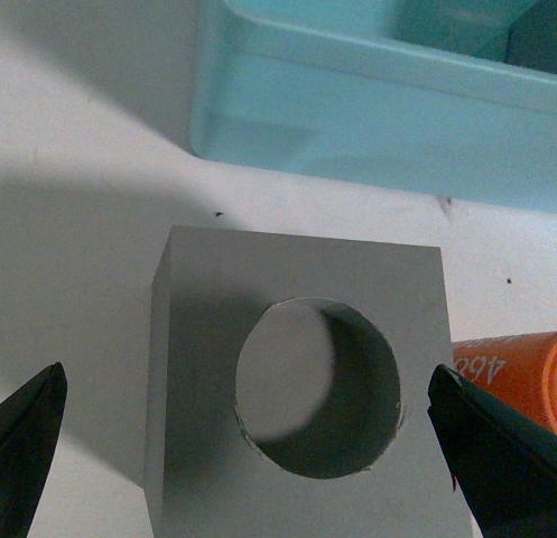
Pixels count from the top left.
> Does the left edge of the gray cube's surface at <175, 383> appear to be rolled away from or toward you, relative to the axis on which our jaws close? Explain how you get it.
Normal (right, down, forward): (0.34, -0.27, -0.90)
Line between the fingertips: (0.98, 0.02, 0.19)
Result: toward me
